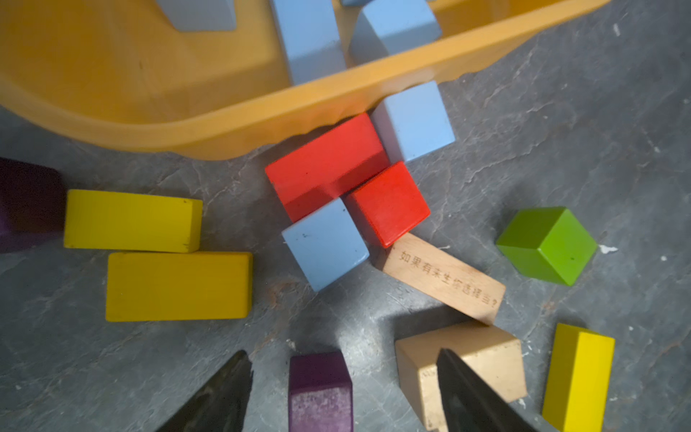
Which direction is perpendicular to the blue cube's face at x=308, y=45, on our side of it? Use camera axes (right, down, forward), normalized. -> [0.19, 0.02, -0.98]
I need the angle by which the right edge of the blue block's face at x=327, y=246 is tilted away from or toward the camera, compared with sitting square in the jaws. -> 11 degrees away
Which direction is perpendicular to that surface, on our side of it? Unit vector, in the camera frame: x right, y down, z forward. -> [0.19, 0.03, -0.98]
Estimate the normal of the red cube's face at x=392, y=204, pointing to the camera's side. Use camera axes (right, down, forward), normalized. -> [0.20, 0.01, -0.98]
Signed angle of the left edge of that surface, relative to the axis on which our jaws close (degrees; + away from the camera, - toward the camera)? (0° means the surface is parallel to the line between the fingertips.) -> -11
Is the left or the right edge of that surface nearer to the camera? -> Left
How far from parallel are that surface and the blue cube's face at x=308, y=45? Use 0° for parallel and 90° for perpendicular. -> 1 degree
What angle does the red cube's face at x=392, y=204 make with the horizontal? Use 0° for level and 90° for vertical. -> 1 degree
